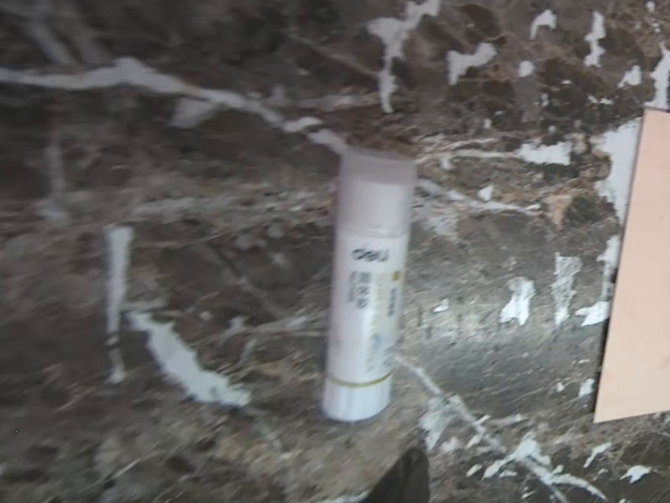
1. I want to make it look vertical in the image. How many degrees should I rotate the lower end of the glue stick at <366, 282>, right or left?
turn it 7 deg right
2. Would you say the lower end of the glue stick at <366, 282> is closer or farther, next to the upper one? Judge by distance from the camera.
farther
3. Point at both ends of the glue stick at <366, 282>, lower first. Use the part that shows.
<349, 422> and <382, 152>
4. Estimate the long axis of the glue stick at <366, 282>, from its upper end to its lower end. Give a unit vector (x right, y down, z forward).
(-0.08, 0.94, 0.33)
